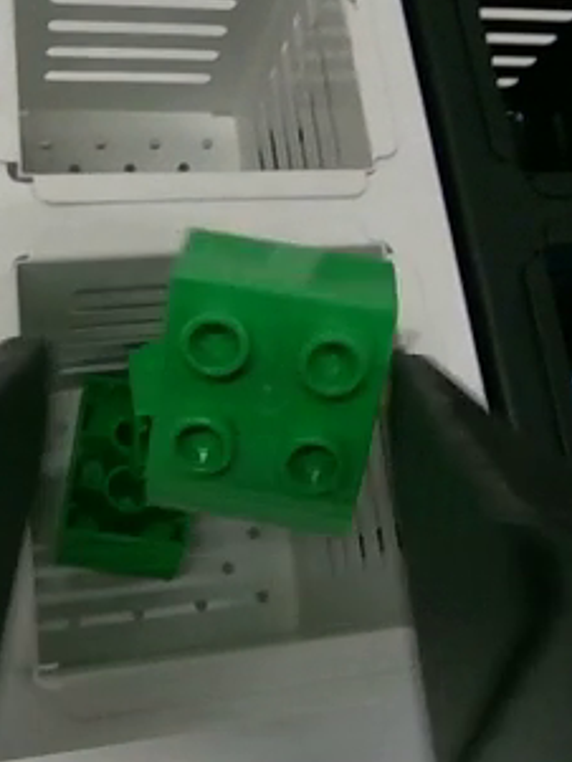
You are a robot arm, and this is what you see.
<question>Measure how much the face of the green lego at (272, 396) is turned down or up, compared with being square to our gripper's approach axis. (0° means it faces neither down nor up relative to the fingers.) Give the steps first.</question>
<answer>Normal (right, down, forward): (-0.12, 0.24, -0.96)
Fingers: (-0.01, -0.84, 0.54)
Result: 43° up</answer>
